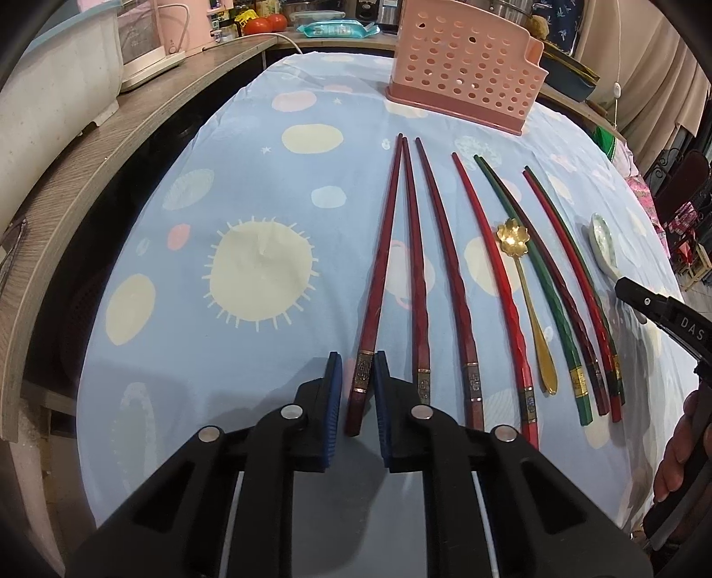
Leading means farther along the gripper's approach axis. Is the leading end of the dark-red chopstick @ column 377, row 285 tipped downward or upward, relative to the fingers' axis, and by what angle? Up by 46°.
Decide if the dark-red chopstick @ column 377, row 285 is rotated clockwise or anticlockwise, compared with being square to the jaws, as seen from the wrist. Clockwise.
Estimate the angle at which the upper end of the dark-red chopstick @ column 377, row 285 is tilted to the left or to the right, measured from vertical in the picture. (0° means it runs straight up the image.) Right by 9°.
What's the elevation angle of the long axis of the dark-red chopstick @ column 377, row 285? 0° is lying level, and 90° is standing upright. 1°.
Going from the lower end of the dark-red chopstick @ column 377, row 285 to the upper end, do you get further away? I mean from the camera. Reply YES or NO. YES
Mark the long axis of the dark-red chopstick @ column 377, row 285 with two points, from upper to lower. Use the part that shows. column 400, row 133 and column 350, row 436
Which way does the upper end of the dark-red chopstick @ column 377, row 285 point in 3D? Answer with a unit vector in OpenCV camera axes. [0.18, -0.86, 0.48]
